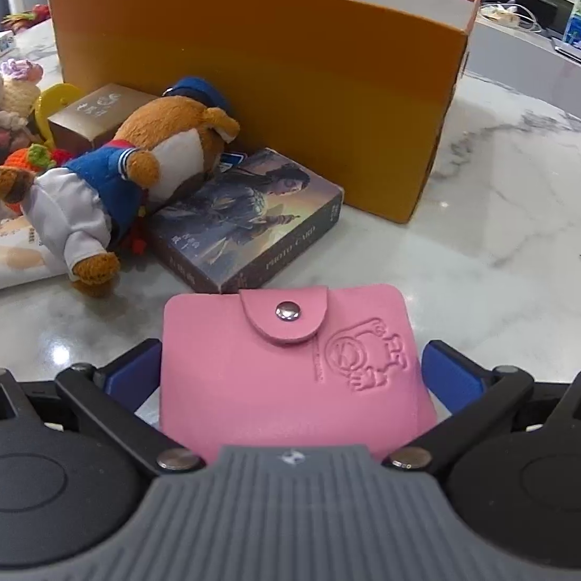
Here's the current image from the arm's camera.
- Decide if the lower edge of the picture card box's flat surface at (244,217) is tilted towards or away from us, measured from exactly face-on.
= towards
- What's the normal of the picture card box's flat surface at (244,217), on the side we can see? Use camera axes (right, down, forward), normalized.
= [0.06, -0.56, -0.82]
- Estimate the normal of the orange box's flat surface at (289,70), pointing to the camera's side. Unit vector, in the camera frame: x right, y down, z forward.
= [-0.44, 0.71, -0.55]
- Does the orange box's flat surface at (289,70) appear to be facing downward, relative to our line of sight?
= yes
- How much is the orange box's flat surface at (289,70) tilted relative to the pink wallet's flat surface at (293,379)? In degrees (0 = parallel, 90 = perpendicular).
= 84°
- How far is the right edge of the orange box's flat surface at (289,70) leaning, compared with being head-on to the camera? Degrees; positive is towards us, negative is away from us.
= 28
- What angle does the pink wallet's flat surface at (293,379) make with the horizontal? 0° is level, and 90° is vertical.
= 5°
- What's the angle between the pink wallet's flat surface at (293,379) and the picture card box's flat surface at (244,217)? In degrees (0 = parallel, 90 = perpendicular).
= 4°
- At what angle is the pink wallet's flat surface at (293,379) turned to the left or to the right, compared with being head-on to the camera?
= 3° right
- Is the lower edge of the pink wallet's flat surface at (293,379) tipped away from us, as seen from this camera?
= no
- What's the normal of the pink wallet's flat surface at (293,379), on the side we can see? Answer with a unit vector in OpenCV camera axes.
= [0.05, -0.50, -0.86]
